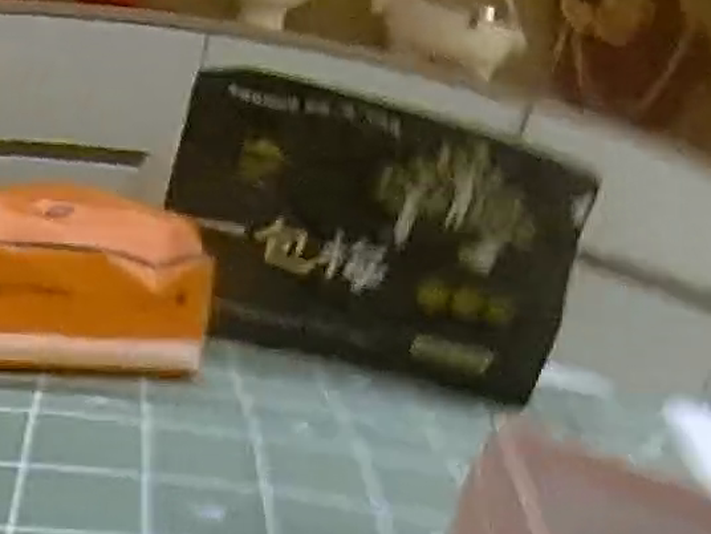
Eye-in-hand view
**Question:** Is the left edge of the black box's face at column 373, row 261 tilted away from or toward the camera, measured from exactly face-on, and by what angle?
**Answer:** 8° toward

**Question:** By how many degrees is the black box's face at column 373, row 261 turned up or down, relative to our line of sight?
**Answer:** 0°

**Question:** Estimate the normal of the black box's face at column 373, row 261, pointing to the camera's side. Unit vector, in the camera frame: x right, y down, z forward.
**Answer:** (0.12, 0.00, -0.99)

